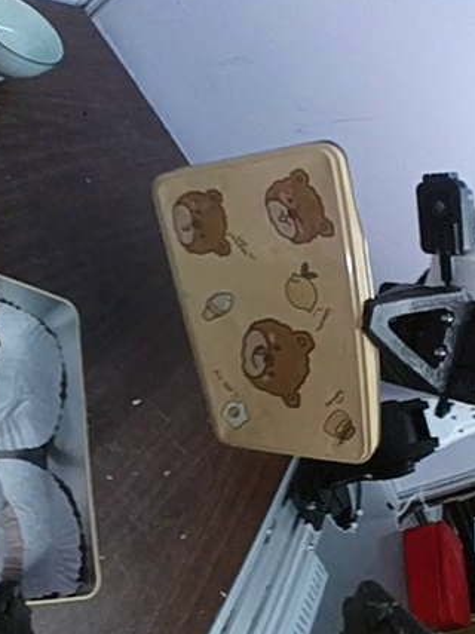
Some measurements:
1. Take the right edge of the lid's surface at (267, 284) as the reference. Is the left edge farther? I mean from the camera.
yes
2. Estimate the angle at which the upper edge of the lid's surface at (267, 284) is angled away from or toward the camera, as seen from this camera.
toward by 21 degrees
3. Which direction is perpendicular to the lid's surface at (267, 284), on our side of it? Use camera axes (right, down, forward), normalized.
x=-0.41, y=0.39, z=-0.83
